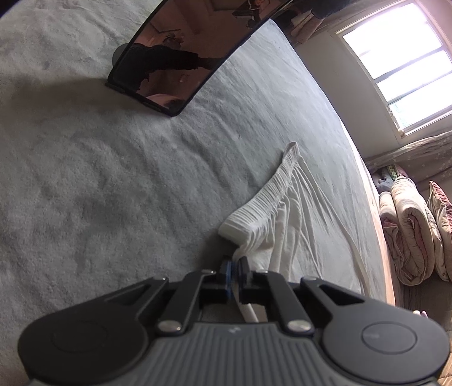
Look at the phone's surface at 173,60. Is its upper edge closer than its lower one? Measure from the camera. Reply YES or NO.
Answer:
YES
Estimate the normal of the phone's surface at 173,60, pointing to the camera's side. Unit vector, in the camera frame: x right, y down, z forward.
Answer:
x=0.26, y=0.69, z=-0.67
